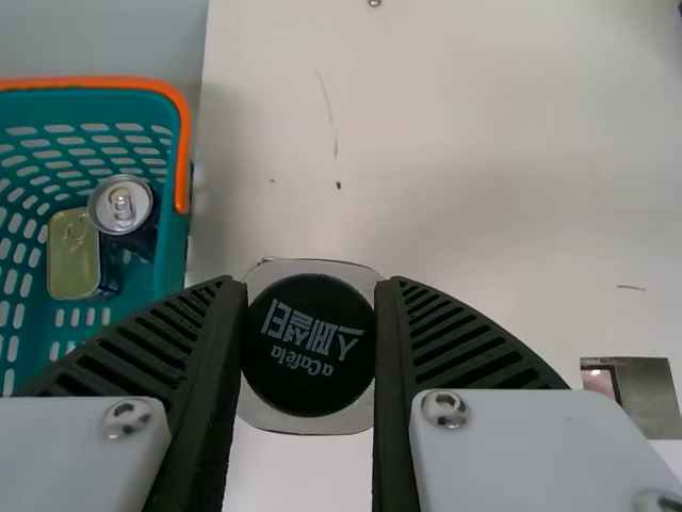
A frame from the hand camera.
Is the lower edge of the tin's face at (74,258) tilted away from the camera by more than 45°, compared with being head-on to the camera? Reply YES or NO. NO
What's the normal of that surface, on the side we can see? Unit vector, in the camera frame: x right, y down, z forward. [0.00, -0.30, -0.95]
